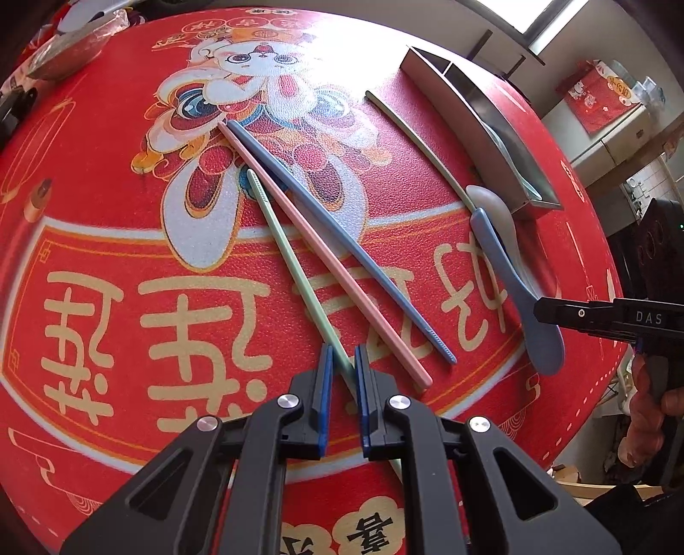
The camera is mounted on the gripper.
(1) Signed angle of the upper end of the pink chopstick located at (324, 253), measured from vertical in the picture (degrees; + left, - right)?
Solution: 38
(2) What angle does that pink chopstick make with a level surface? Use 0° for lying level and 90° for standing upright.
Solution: 1°
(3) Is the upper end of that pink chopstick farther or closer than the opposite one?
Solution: Farther
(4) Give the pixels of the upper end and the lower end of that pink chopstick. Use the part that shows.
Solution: (219, 122) and (429, 386)
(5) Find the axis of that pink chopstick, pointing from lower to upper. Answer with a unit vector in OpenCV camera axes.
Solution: (-0.62, -0.78, 0.09)
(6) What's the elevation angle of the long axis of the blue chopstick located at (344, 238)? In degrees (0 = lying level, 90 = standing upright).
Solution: 0°
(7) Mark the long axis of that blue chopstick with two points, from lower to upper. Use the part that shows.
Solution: (455, 362) and (227, 122)
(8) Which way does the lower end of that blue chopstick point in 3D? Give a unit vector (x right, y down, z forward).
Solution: (0.67, 0.74, -0.06)
